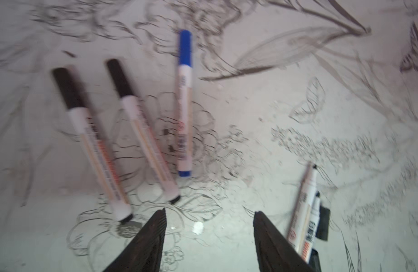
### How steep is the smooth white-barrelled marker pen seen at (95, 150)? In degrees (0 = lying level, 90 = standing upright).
3 degrees

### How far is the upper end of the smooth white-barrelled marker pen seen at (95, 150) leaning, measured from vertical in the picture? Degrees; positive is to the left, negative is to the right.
24

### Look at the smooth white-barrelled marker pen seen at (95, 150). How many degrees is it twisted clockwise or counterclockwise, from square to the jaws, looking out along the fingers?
CCW by 24 degrees

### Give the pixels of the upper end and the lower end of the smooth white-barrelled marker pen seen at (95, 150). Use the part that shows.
(58, 67) and (127, 221)

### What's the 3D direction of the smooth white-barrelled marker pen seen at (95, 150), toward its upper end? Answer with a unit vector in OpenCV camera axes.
x=-0.38, y=-0.92, z=-0.10

